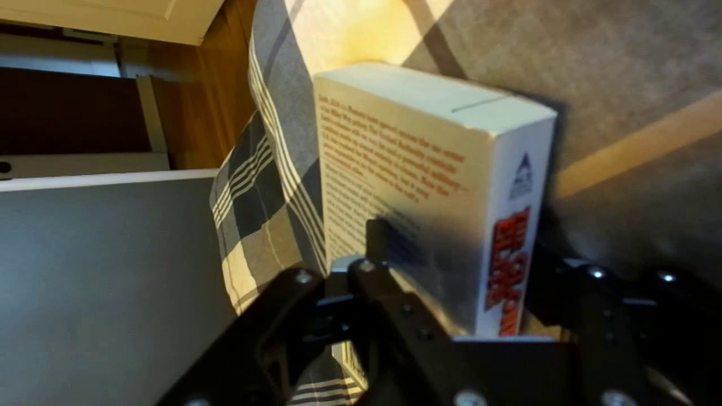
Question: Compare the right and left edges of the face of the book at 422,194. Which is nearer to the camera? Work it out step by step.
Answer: Normal (right, down, forward): x=-0.84, y=0.29, z=-0.47
Result: the right edge

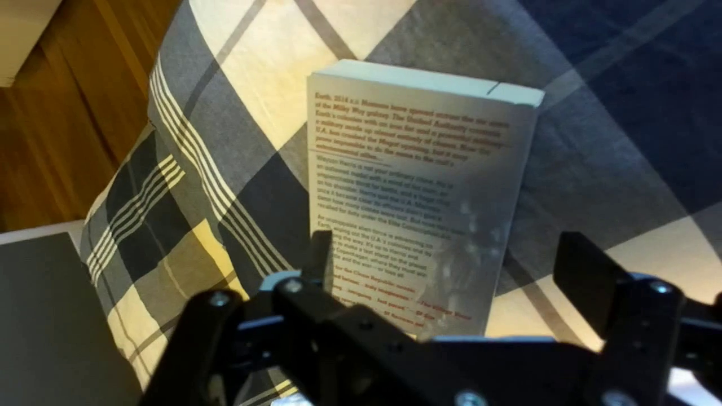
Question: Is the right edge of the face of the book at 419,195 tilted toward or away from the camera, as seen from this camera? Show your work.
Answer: Normal (right, down, forward): x=-0.39, y=0.39, z=-0.84
Result: toward the camera

